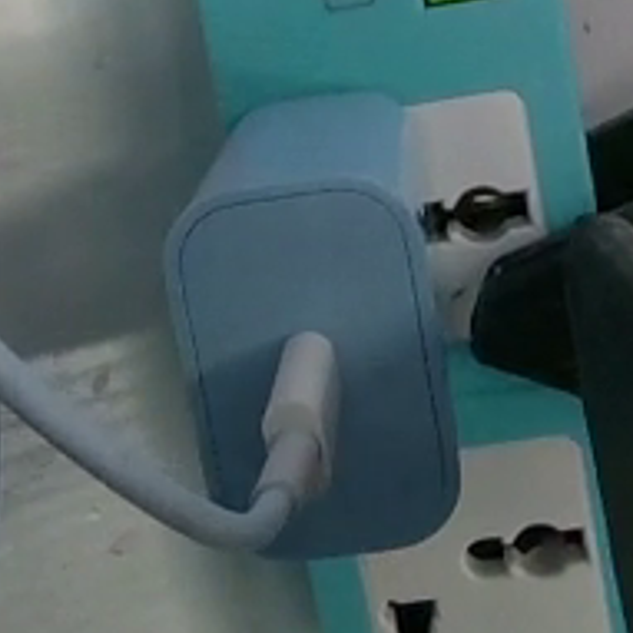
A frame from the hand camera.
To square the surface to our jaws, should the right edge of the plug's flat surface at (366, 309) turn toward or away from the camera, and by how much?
0°
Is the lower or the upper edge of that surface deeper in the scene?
The lower edge
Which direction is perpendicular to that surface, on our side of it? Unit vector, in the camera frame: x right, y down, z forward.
(-0.01, 0.38, -0.93)
